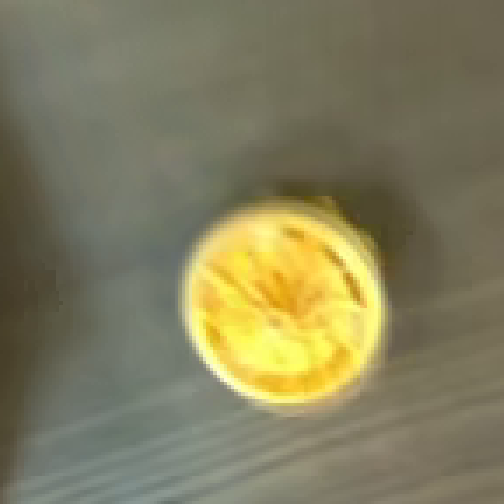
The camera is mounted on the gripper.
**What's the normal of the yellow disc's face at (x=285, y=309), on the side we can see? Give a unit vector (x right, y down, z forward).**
(-0.15, 0.27, -0.95)

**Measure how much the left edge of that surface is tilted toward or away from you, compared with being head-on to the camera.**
away from me by 7 degrees

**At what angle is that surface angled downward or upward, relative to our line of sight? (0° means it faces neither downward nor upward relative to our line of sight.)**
downward by 18 degrees

